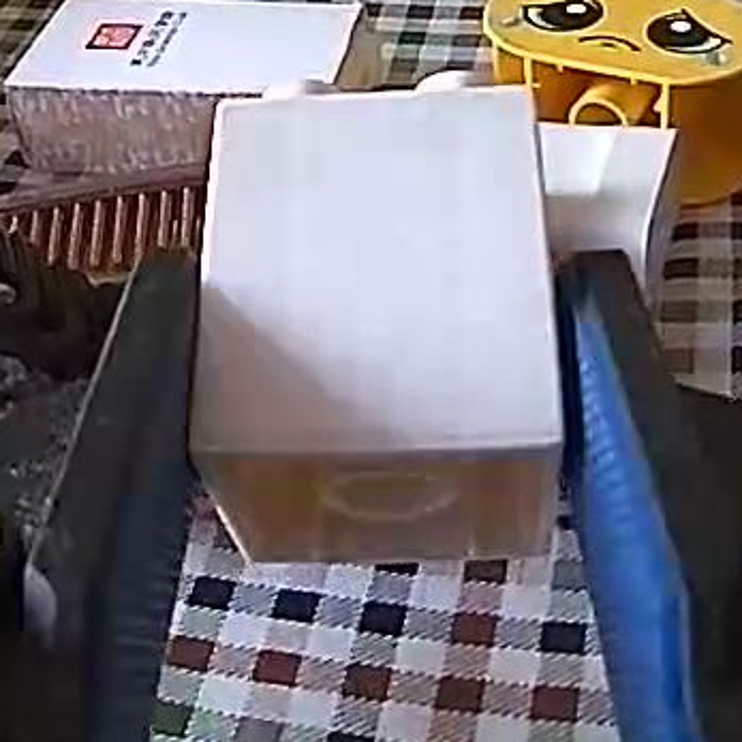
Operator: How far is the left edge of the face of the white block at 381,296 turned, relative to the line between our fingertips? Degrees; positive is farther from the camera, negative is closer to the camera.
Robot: 4
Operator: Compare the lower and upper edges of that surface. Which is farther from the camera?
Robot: Upper.
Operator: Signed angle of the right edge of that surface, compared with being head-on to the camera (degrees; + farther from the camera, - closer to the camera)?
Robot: -4
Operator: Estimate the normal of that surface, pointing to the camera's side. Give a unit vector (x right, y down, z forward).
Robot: x=-0.07, y=-0.37, z=-0.93
